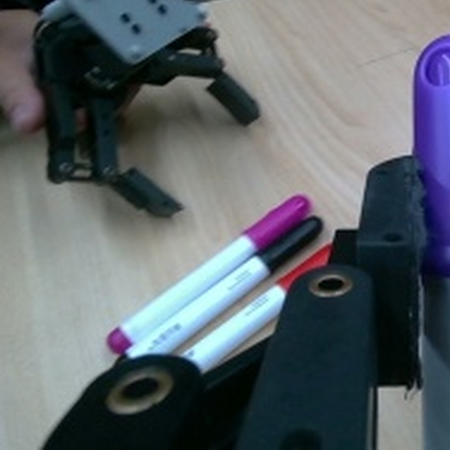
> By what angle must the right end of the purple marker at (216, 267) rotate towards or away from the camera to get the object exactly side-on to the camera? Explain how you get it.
Ends: right (307, 200); left (110, 347)
Axis, left to right (right, down, forward): [0.80, -0.58, 0.17]
Result: Turn it towards the camera by 7 degrees
